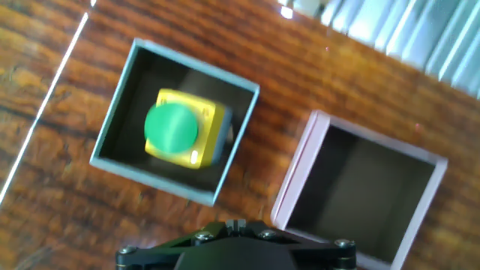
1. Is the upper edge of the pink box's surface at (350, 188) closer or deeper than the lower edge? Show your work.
Normal (right, down, forward): (-0.02, 0.09, -1.00)
Result: closer
